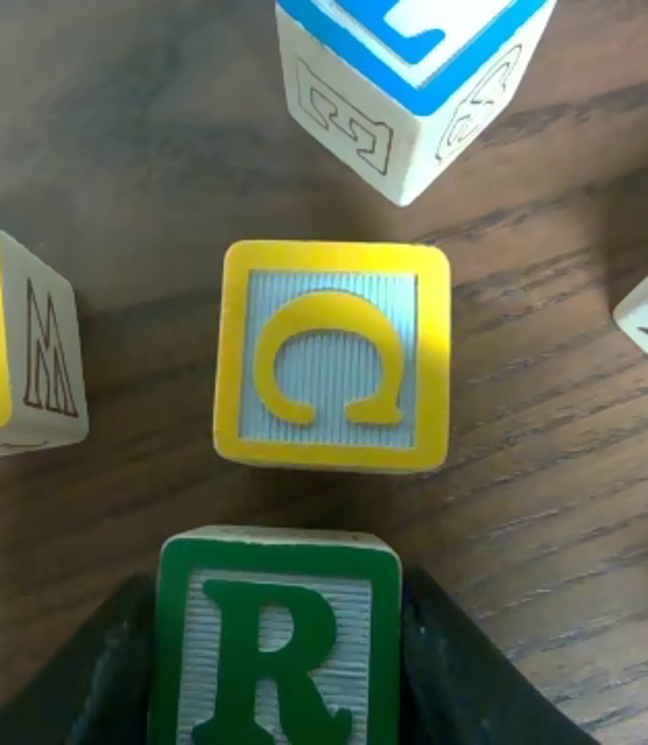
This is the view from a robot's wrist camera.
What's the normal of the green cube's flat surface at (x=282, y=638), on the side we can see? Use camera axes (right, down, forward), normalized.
(0.01, -0.21, -0.98)
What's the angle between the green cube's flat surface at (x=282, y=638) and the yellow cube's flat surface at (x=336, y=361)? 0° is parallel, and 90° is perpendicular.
3 degrees
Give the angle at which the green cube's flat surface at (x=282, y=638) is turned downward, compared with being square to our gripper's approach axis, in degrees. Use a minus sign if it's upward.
-38
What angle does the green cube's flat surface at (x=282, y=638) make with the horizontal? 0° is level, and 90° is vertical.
2 degrees
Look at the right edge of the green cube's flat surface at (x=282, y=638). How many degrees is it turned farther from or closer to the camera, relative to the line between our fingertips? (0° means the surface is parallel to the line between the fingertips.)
5 degrees closer
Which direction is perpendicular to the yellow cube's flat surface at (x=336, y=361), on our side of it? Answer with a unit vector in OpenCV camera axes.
(-0.01, -0.16, -0.99)
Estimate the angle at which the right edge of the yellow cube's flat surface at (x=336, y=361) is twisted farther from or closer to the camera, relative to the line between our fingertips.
6 degrees closer
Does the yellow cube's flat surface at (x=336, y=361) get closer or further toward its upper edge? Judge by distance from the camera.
further
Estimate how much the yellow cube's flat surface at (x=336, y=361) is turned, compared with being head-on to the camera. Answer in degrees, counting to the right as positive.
0
